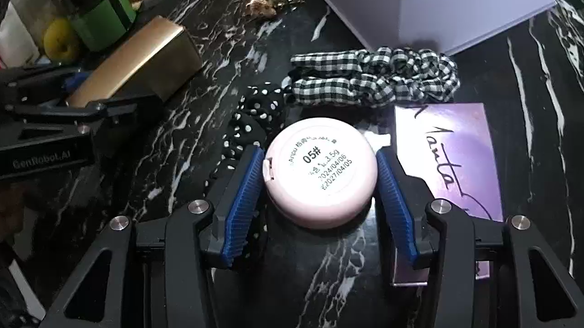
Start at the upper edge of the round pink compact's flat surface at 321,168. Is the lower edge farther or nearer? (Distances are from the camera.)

Nearer.

